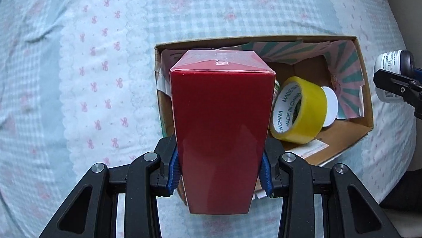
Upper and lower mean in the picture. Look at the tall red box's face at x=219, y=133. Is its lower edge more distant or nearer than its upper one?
More distant

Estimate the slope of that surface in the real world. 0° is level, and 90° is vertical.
27 deg

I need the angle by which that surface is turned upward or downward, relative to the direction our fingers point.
0 deg

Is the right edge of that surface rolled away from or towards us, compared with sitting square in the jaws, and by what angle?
0 deg

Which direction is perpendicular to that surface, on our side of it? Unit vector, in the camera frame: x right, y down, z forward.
[-0.03, 0.48, -0.87]

